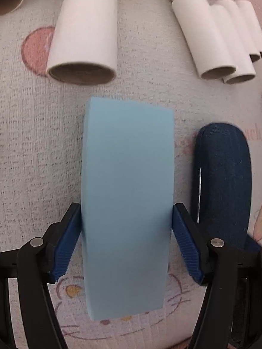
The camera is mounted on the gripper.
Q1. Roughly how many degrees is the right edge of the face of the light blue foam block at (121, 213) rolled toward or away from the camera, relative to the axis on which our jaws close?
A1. 15° away from the camera

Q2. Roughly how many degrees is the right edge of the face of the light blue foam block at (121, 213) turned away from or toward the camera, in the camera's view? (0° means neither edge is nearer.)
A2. 14° away from the camera

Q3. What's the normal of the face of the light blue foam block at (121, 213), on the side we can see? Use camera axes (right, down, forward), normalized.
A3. (0.28, 0.00, -0.96)

